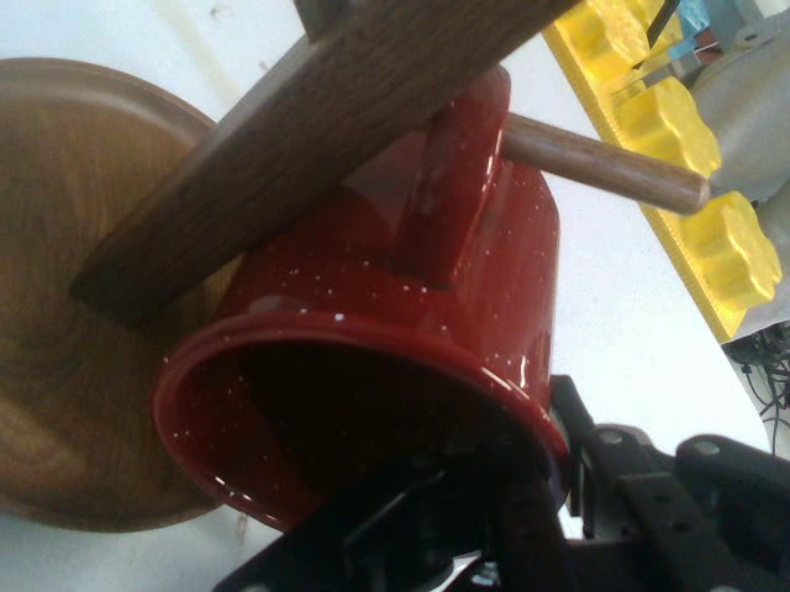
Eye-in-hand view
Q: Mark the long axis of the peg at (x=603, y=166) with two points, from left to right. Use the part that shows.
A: (x=503, y=133) and (x=710, y=201)
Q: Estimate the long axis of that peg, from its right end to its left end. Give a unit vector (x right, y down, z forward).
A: (-0.95, -0.32, 0.01)
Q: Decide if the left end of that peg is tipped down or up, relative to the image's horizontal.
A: up
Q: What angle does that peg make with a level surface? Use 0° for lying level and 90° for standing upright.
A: 33 degrees
